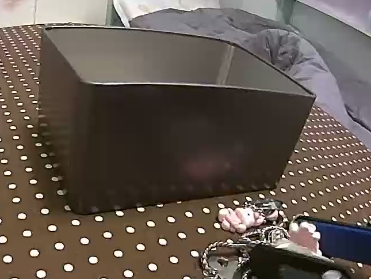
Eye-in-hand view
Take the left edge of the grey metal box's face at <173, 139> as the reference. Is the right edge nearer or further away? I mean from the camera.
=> Further away
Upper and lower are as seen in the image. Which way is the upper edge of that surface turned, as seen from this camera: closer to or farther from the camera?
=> Closer
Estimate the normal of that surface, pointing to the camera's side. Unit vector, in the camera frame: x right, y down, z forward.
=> [0.48, 0.53, -0.70]
